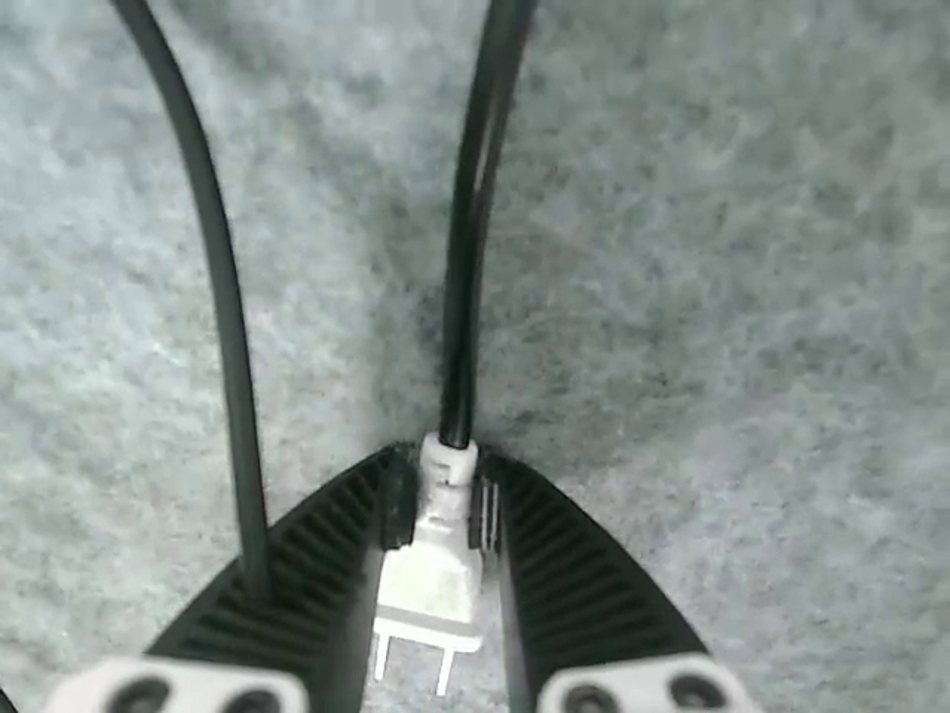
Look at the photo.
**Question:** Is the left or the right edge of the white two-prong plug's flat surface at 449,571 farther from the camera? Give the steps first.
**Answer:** Normal (right, down, forward): [-0.11, 0.40, -0.91]
Result: Left

